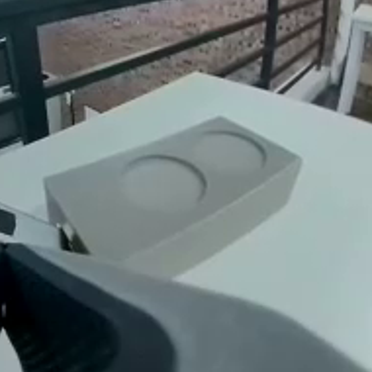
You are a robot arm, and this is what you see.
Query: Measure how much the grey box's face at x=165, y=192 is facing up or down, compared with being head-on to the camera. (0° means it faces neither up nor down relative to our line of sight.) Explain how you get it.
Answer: Normal (right, down, forward): (0.18, -0.74, -0.65)
Result: Up by 47°
